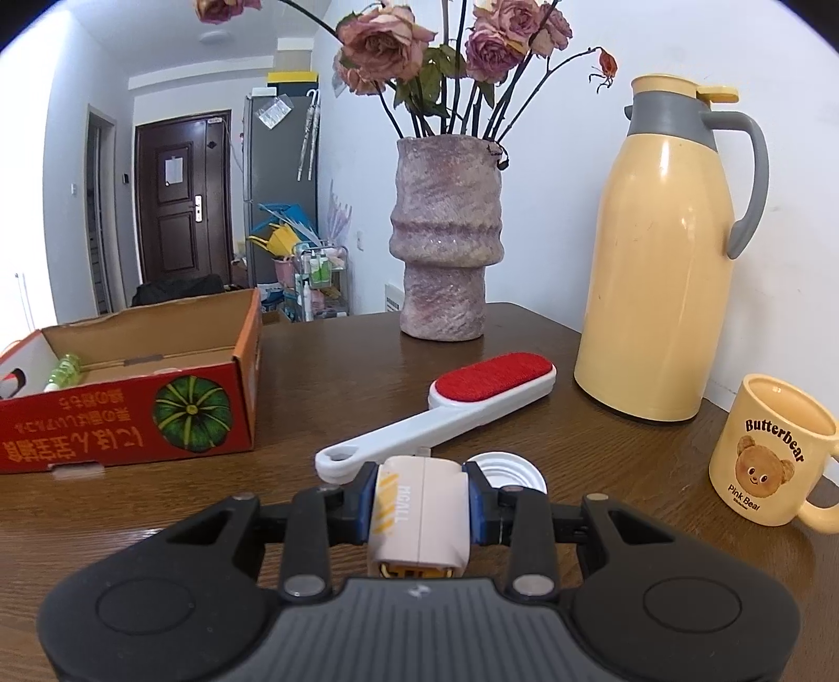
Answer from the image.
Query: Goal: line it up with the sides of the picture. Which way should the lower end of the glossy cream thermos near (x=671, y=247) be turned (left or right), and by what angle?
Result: turn it 8 degrees right
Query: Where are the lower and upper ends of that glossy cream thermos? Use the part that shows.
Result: (x=632, y=417) and (x=679, y=75)
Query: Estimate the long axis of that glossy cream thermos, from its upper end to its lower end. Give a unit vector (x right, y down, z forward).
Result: [-0.11, 0.96, 0.26]
